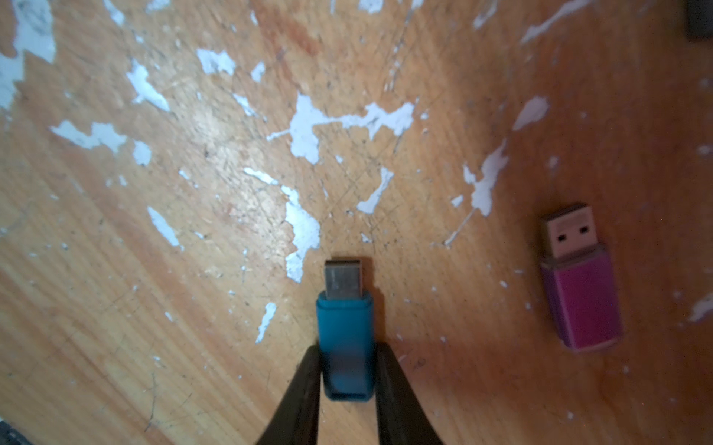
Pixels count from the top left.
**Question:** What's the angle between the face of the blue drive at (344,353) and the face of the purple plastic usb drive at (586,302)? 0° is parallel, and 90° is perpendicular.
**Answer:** 3°.

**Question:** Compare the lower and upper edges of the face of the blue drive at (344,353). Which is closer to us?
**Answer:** The upper edge.

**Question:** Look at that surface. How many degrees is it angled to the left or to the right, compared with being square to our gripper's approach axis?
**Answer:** To the left by 3°.

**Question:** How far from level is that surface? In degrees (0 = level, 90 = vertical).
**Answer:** 4°.

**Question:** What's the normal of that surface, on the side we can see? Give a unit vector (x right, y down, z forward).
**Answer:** [-0.04, 0.27, -0.96]

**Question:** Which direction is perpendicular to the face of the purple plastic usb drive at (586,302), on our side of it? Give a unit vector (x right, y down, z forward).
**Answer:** [0.01, 0.28, -0.96]

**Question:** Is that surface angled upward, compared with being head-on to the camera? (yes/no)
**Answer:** No.

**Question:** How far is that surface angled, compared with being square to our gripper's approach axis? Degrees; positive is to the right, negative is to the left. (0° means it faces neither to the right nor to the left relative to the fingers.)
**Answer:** -1

